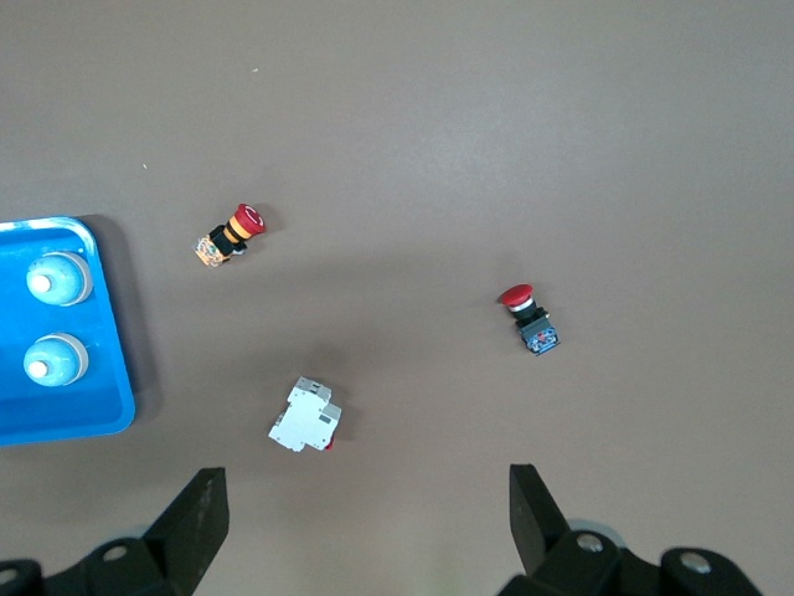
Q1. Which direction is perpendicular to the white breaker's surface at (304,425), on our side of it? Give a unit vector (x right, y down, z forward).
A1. x=-0.01, y=0.15, z=-0.99

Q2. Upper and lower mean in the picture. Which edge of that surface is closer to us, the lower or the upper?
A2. Upper

